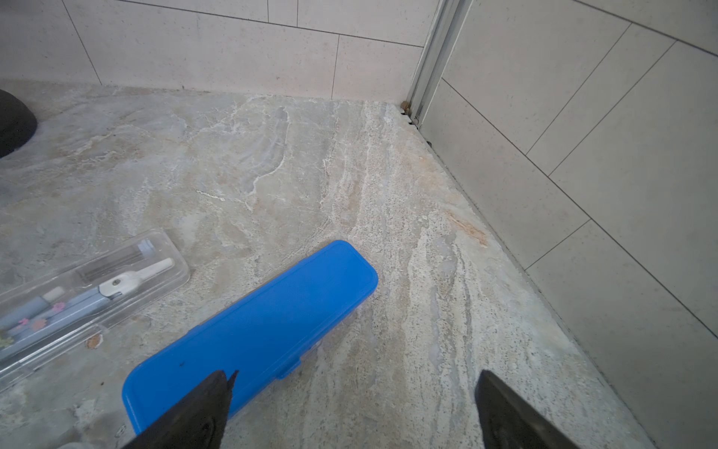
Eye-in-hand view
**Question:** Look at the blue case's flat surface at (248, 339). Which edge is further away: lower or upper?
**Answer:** upper

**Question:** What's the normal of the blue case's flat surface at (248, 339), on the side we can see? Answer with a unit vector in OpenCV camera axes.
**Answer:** x=0.22, y=-0.66, z=-0.72

